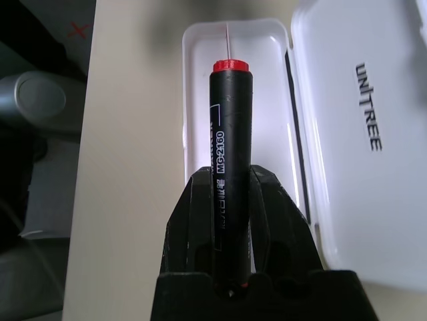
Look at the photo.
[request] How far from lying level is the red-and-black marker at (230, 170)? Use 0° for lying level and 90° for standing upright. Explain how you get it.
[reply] Ends: upper (229, 59); lower (231, 283)
Axis, lower to upper (right, down, forward): (-0.01, -1.00, -0.08)
Up: (-0.06, -0.22, -0.97)
Result: 17 degrees.
